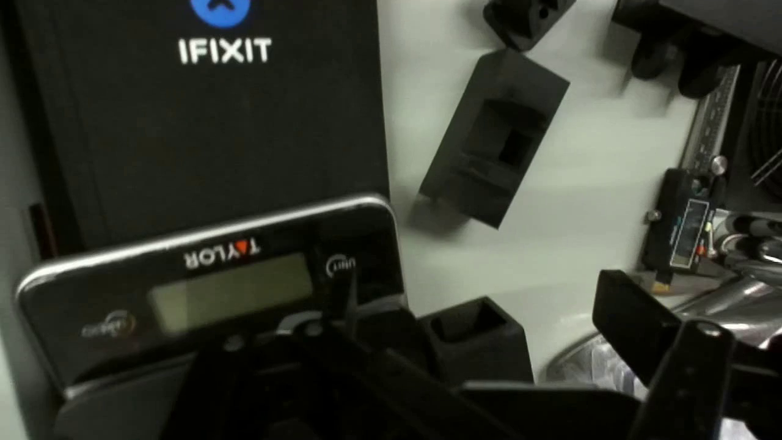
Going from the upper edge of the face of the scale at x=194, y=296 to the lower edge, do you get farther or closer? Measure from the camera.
Farther
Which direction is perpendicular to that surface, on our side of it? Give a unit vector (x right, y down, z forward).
x=0.29, y=0.27, z=-0.92
